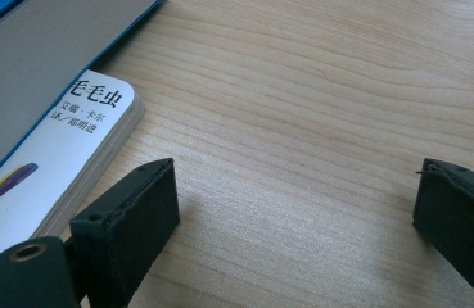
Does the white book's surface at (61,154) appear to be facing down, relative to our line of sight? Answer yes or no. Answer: no
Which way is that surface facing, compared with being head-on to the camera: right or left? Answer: left
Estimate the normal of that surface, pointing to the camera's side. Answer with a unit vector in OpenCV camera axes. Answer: [-0.09, -0.46, -0.88]
